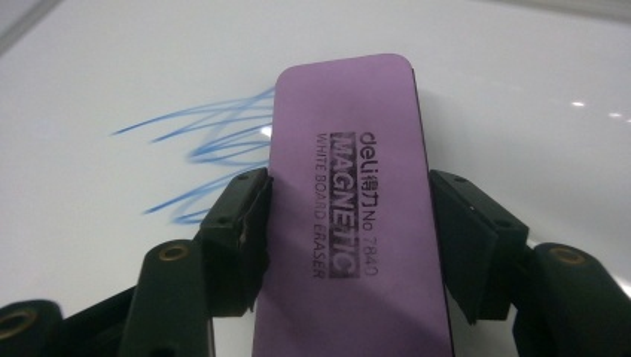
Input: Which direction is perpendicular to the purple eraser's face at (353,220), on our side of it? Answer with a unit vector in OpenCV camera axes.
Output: [-0.16, -0.35, -0.92]
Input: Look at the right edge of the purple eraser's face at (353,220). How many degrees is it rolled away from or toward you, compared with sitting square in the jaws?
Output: Toward me by 10 deg
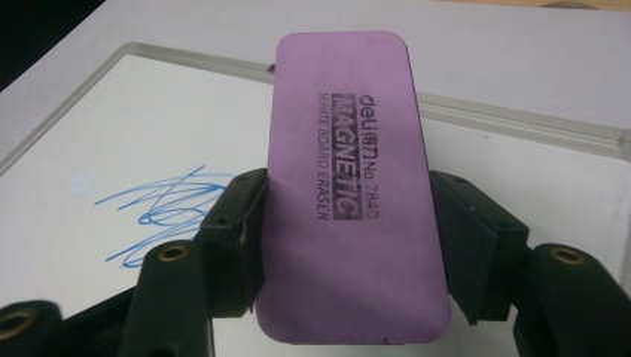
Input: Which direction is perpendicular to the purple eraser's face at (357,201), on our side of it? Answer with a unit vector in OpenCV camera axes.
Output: [-0.05, -0.35, -0.93]
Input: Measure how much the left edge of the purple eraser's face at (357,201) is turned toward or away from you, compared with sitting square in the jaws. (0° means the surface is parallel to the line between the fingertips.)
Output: Away from me by 4 deg
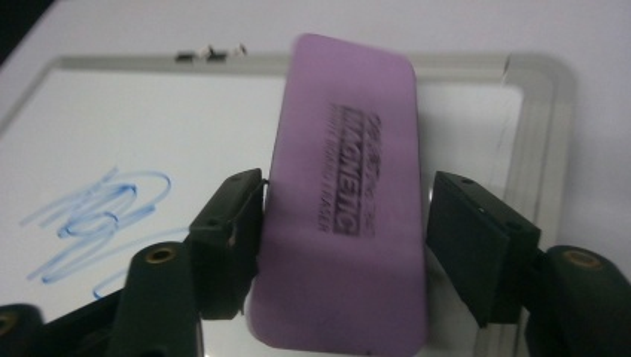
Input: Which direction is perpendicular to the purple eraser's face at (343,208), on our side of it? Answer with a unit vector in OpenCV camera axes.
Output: [0.12, -0.36, -0.92]
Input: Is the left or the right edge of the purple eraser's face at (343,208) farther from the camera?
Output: The right edge
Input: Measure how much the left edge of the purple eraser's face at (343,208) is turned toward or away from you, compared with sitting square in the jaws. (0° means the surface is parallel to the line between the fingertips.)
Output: Toward me by 7 deg
